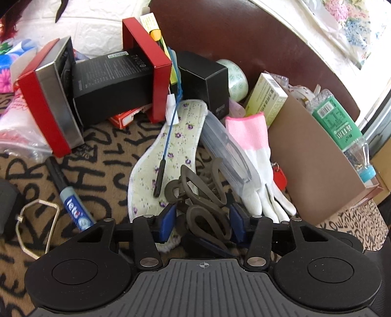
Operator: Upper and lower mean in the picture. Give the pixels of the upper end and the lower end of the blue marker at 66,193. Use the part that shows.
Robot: 49,157 and 88,228
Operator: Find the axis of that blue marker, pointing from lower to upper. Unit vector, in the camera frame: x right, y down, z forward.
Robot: x=-0.73, y=-0.61, z=0.29
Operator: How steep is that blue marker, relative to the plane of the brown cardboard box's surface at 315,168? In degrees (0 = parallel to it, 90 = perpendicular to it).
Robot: 33°.
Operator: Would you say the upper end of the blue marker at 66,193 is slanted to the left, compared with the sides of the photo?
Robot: Yep.
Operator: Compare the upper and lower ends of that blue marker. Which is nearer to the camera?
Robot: The lower end.
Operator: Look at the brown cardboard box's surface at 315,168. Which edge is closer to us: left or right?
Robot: The right edge.
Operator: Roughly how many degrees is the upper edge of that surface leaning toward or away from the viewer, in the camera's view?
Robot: 0°.
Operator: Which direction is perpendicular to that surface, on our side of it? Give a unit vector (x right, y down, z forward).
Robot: x=-0.90, y=-0.03, z=-0.44
